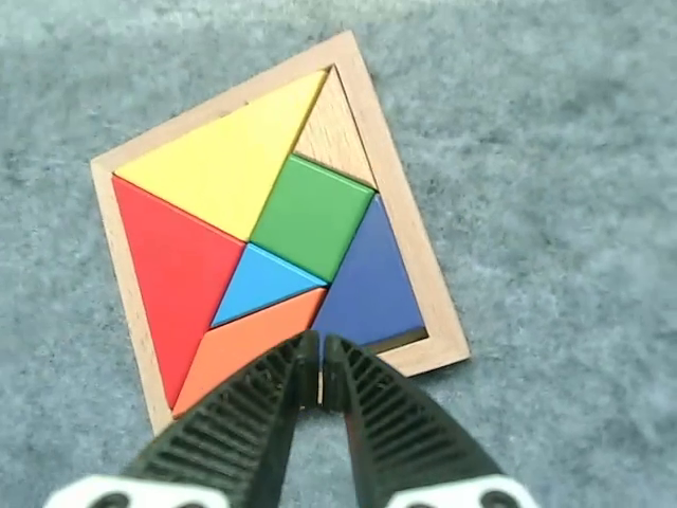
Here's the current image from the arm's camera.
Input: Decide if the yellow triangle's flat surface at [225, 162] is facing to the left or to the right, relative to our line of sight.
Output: left
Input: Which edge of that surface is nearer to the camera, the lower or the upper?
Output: lower
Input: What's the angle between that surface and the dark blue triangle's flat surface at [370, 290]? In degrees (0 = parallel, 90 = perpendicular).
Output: 1 deg
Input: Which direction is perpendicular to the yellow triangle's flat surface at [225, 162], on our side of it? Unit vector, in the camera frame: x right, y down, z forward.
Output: [-0.29, -0.10, -0.95]
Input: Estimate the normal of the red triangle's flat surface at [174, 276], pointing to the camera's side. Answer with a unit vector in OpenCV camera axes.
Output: [-0.31, -0.09, -0.95]
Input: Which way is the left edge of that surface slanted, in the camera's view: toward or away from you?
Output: away
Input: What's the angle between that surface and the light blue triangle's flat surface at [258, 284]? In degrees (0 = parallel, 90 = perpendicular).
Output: 0 deg
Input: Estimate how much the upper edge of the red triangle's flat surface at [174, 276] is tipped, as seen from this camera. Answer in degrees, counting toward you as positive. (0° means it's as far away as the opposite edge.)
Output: -3
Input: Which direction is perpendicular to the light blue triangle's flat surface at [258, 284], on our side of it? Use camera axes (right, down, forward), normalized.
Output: [-0.31, -0.08, -0.95]
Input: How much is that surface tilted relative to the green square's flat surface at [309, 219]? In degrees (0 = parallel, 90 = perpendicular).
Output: 1 deg
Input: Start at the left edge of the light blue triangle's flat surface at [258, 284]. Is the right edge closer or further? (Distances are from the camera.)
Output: closer
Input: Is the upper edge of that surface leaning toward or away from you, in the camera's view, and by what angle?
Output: 2 deg away
